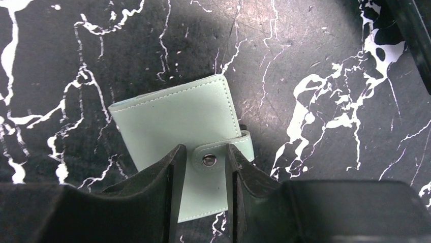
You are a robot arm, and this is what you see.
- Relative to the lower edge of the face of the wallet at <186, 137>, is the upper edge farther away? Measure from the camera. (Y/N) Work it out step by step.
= Normal (right, down, forward): x=0.07, y=0.34, z=-0.94
Result: N
